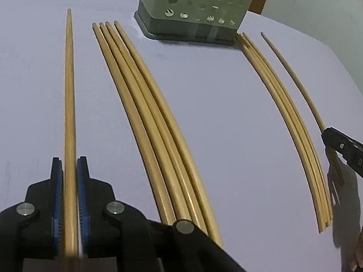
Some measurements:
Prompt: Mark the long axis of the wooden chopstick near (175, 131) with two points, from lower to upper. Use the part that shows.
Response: (217, 248) and (114, 21)

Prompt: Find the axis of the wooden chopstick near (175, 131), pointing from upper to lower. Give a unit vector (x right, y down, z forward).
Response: (0.40, 0.83, -0.39)

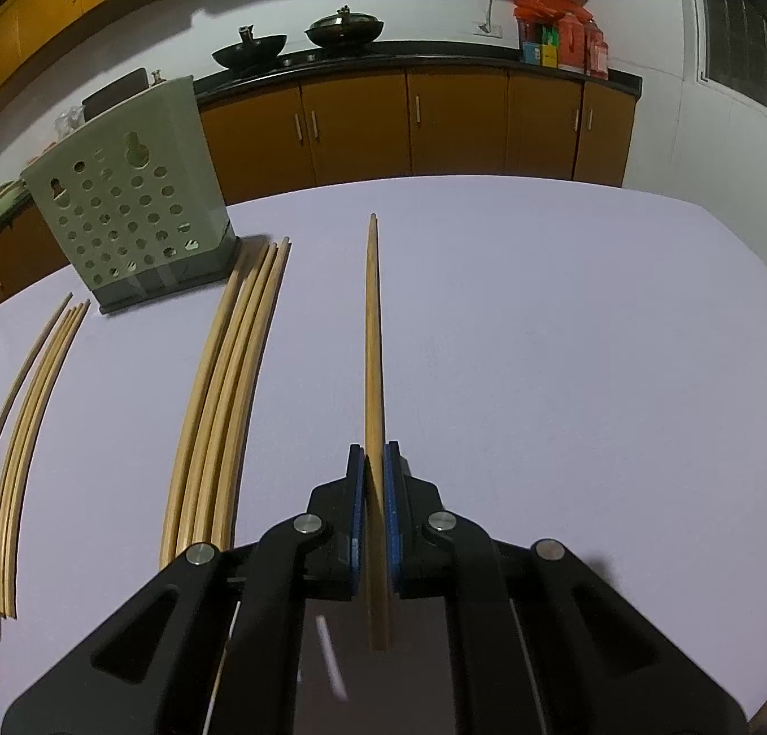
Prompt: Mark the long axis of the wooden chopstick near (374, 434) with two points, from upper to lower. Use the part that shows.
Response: (372, 214) and (377, 651)

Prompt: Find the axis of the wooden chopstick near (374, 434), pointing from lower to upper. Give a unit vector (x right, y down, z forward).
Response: (-0.03, -0.75, 0.66)

